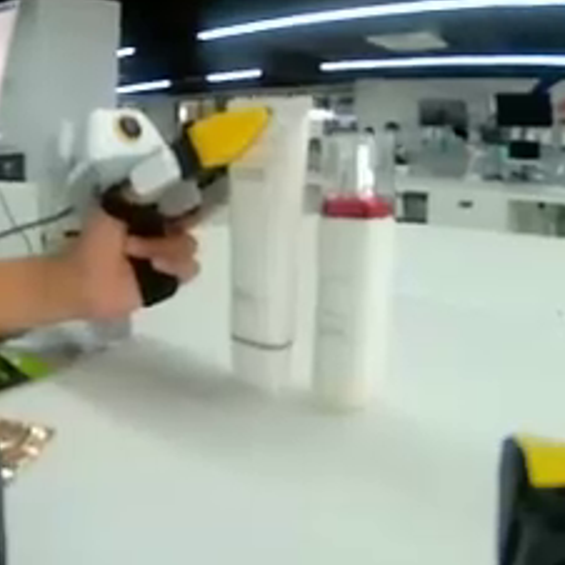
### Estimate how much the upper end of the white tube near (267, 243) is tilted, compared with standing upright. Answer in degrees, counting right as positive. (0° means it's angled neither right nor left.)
4

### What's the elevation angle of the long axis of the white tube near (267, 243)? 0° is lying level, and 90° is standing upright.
82°

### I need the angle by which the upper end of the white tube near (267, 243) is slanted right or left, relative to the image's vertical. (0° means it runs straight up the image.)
5° right

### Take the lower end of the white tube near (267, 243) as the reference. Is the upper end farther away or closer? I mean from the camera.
closer

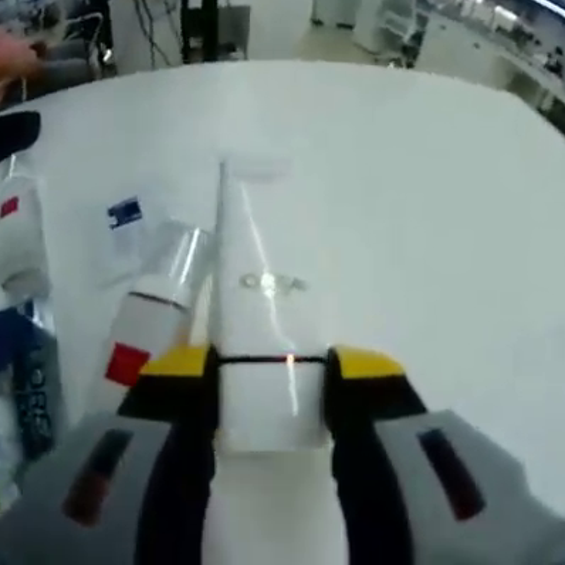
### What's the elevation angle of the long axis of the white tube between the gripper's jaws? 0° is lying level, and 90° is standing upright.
10°

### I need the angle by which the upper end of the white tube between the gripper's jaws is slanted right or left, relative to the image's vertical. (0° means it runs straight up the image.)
5° left

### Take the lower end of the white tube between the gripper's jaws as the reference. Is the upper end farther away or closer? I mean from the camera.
farther away

